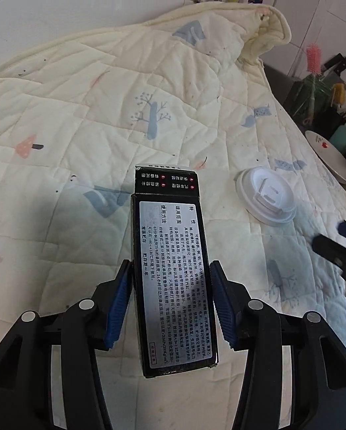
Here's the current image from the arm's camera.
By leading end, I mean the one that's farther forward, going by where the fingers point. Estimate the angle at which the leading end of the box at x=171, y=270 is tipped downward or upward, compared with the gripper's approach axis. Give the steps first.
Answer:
Ends: upper x=163, y=163; lower x=180, y=376
Axis, lower to upper (right, down, forward): [-0.08, -0.91, 0.41]
Fingers: [-0.02, -0.27, 0.96]
Result: up by 50 degrees
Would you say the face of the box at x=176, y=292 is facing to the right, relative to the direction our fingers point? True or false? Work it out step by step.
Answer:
Normal (right, down, forward): [0.23, -0.43, -0.87]
Fingers: [-0.02, -0.27, 0.96]
Result: true
